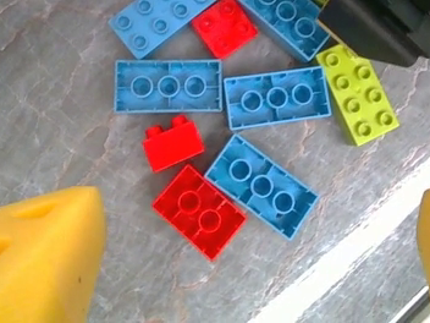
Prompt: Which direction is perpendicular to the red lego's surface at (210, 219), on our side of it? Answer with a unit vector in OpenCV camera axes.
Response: (0.06, 0.00, -1.00)

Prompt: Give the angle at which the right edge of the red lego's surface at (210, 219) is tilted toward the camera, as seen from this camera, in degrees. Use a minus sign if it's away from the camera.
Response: -3

